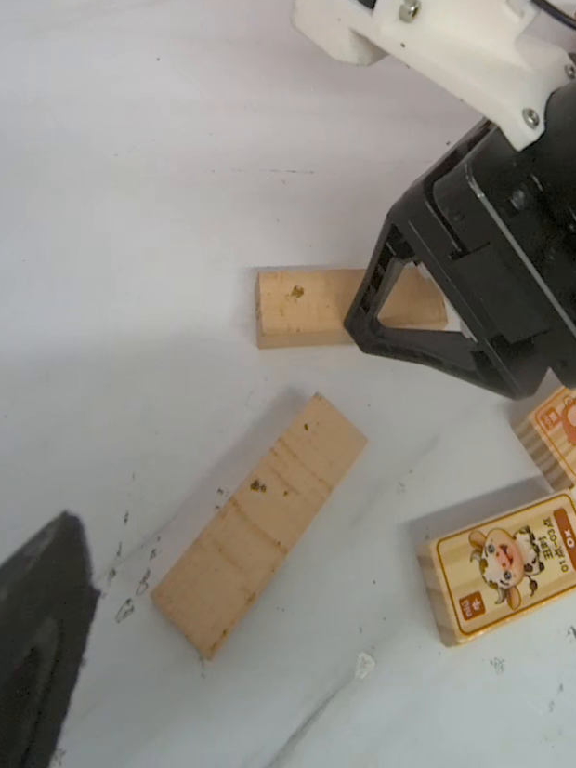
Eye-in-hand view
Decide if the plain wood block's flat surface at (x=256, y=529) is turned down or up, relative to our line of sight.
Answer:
up
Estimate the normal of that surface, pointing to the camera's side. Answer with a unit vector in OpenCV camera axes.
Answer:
[0.13, -0.32, -0.94]
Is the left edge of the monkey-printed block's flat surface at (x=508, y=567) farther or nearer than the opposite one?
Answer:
nearer
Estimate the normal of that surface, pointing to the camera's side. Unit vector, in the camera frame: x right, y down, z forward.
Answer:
[0.11, -0.32, -0.94]
